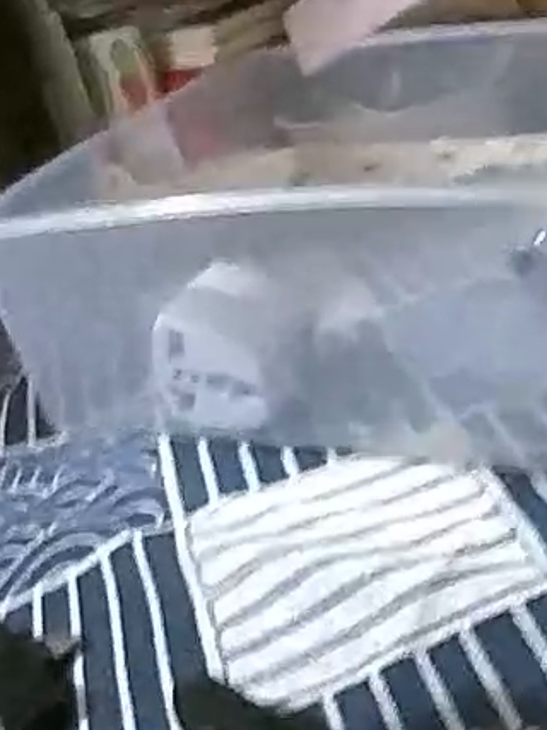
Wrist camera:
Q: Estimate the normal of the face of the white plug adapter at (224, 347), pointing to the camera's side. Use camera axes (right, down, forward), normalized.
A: x=-0.49, y=0.58, z=-0.65
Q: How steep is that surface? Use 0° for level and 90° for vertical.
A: 87°
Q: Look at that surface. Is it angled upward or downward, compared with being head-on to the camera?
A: Down
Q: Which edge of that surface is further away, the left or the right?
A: Left
